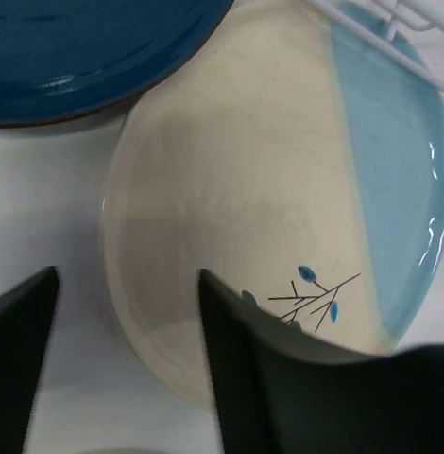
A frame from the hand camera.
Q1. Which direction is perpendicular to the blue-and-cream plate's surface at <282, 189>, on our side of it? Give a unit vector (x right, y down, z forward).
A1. [0.50, 0.18, -0.85]

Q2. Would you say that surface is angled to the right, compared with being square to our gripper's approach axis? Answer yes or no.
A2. yes

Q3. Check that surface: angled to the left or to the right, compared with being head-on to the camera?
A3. to the right

